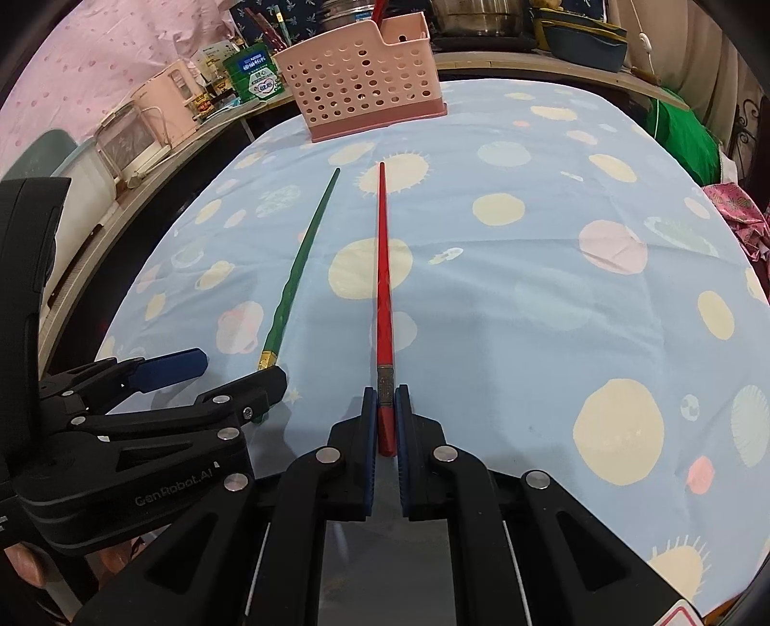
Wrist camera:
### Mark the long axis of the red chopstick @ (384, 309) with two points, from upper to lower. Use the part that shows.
(381, 162) and (387, 456)

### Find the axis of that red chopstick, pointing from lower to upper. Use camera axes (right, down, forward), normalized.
x=-0.02, y=-0.81, z=0.59

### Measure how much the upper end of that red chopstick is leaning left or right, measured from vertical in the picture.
1 degree left

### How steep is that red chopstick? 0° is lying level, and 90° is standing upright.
1 degree

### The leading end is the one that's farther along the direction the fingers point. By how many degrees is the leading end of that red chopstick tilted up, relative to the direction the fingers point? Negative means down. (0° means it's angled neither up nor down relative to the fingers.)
41

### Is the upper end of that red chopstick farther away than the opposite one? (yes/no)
yes

